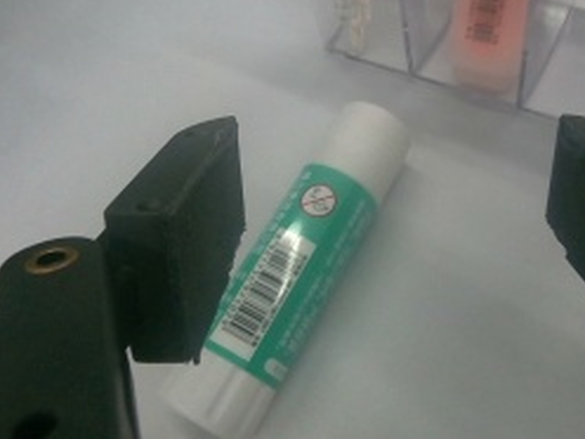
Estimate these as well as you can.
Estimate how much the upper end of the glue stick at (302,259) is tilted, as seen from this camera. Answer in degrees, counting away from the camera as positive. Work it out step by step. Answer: Ends: upper (385,110); lower (206,430)
Axis, lower to upper (right, down, forward): (0.49, -0.82, 0.29)
Result: 16
